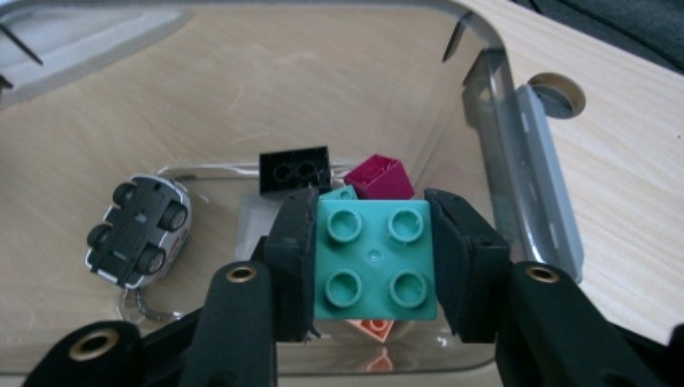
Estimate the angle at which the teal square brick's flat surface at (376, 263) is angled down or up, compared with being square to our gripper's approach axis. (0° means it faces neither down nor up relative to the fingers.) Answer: up by 33 deg
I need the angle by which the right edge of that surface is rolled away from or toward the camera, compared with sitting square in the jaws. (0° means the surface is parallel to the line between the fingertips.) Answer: toward the camera by 1 deg
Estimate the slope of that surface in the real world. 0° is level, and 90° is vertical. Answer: 9 deg
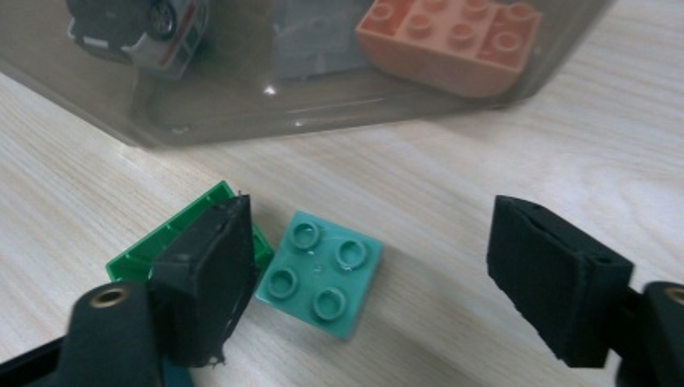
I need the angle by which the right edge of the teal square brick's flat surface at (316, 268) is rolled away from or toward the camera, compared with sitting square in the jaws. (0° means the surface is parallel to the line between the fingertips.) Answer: toward the camera by 6 deg
